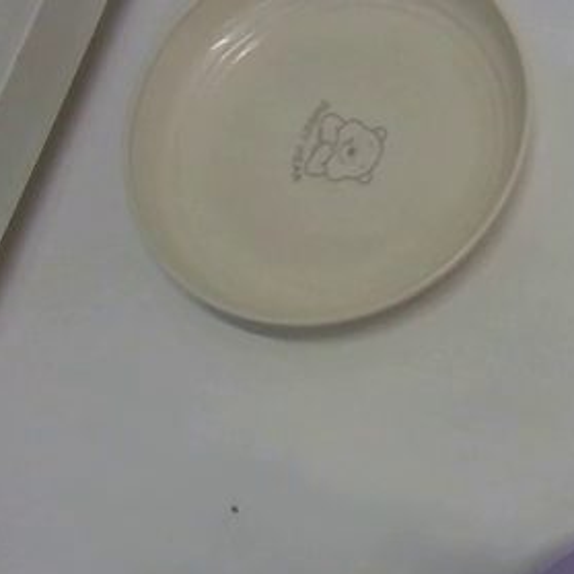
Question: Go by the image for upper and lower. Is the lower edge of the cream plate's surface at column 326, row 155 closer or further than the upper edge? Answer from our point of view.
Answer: closer

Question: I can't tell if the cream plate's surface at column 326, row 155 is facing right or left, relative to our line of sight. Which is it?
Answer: left

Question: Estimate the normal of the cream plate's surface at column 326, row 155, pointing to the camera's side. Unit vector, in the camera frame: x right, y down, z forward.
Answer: [-0.42, -0.39, -0.82]

